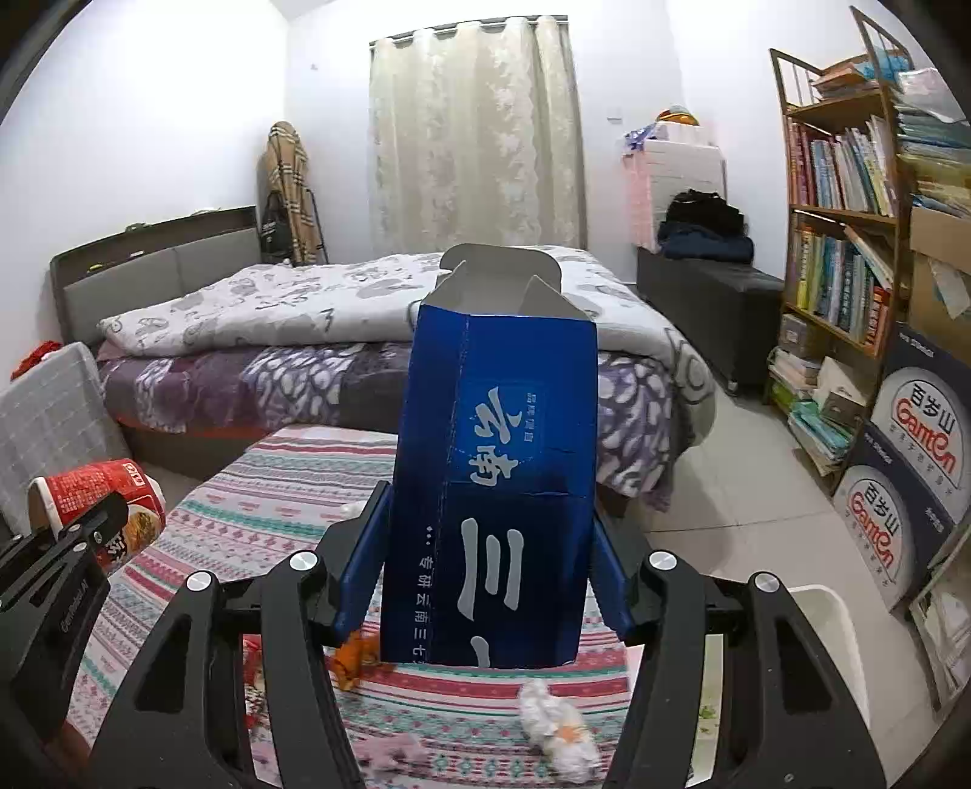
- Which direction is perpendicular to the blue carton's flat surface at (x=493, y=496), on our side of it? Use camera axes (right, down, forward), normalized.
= [-0.01, -0.26, -0.97]
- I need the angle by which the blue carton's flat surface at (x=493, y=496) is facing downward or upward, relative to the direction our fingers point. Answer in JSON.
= {"direction": "up", "degrees": 29}
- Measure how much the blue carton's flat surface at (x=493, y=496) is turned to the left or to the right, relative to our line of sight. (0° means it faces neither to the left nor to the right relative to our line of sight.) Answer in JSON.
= {"direction": "right", "degrees": 1}
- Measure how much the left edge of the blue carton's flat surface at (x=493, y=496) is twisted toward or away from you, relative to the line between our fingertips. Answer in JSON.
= {"direction": "away", "degrees": 1}
